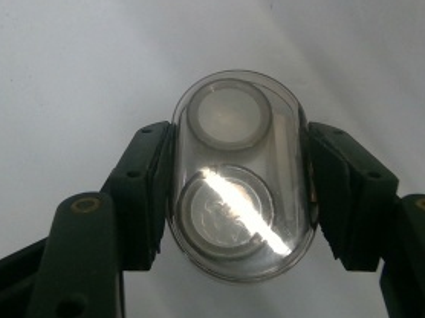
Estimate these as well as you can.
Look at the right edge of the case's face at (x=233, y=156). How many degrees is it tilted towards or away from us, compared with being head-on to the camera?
4 degrees away.

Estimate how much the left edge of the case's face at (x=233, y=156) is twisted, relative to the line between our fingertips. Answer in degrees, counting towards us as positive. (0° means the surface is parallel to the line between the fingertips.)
0

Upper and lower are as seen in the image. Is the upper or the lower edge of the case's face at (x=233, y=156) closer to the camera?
Lower.

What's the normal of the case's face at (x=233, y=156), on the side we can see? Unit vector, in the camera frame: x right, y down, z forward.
(0.00, -0.37, -0.93)

